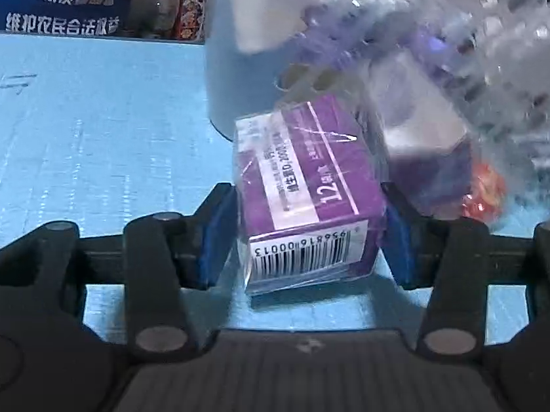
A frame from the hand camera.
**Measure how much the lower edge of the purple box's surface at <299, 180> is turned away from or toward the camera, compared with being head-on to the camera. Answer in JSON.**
{"direction": "toward", "degrees": 44}

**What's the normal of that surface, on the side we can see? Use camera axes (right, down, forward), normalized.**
(-0.09, -0.66, -0.75)

